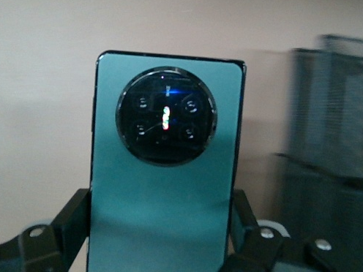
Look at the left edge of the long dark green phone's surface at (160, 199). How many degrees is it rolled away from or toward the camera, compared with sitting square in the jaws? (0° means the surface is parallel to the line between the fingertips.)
2° away from the camera.
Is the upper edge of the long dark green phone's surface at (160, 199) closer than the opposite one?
Yes.
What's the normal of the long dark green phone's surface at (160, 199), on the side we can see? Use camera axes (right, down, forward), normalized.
x=-0.02, y=0.21, z=-0.98
